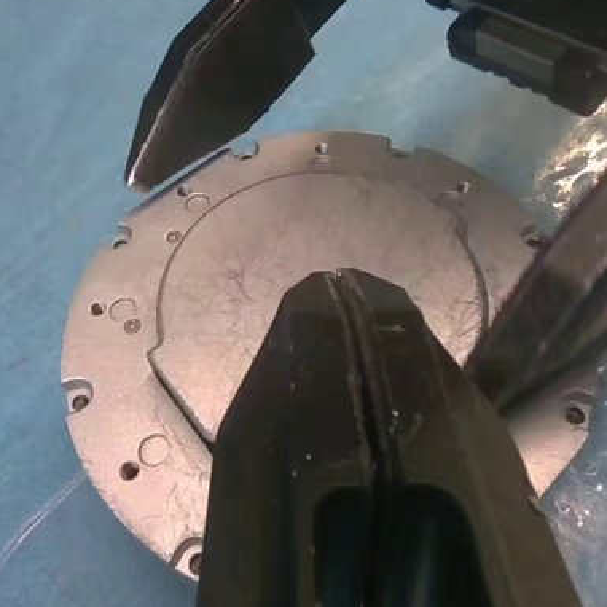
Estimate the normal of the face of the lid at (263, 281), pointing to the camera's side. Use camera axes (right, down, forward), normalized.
[-0.08, -0.51, -0.86]

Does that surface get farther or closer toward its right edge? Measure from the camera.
Closer

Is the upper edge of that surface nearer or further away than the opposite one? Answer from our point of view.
Further away

